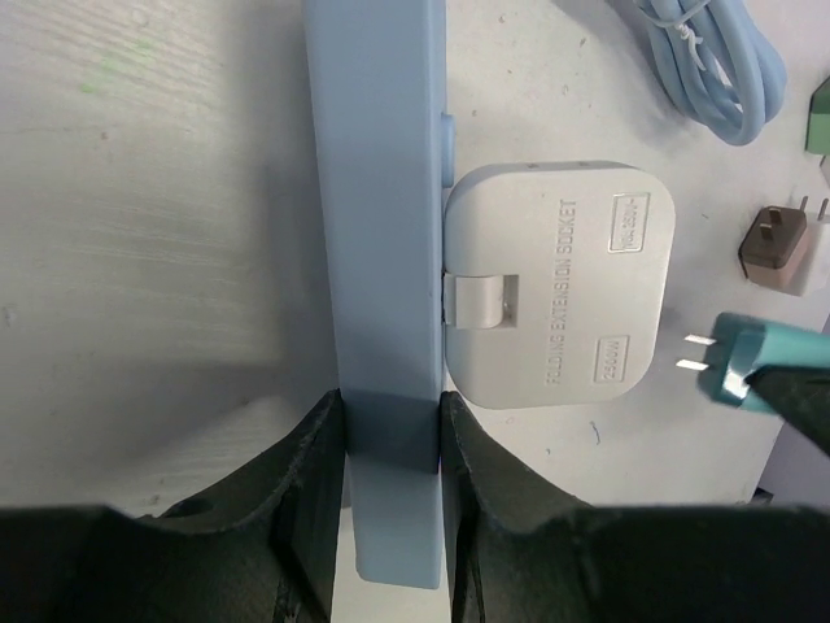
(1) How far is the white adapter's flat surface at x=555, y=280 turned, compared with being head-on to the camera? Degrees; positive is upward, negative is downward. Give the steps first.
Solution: Normal (right, down, forward): [0.02, 0.42, -0.91]
Result: -22
